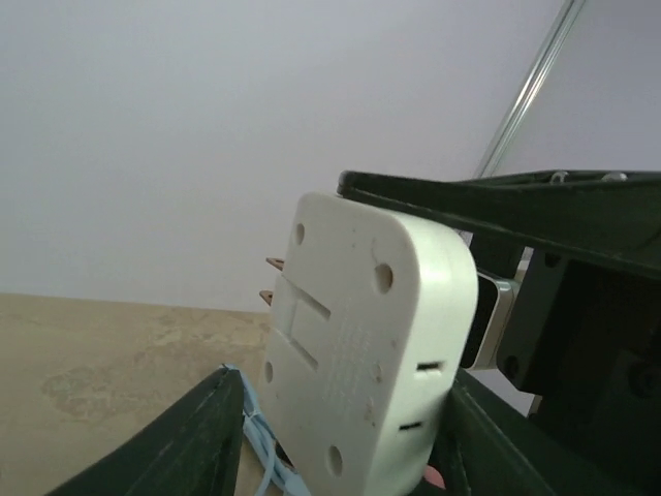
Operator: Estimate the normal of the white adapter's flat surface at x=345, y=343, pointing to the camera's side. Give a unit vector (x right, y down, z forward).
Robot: [-0.79, -0.08, -0.60]
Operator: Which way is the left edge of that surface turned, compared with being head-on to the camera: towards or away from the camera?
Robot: Away.
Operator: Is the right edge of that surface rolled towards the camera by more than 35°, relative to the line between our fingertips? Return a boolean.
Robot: True
